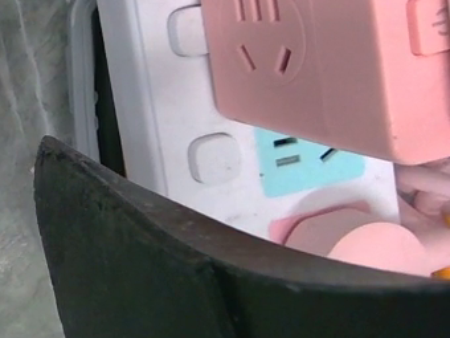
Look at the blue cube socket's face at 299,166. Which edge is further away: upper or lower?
the lower edge
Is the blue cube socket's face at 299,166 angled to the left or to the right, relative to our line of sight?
to the right
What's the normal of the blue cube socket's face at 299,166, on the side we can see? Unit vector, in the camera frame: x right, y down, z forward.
(0.52, 0.17, -0.84)
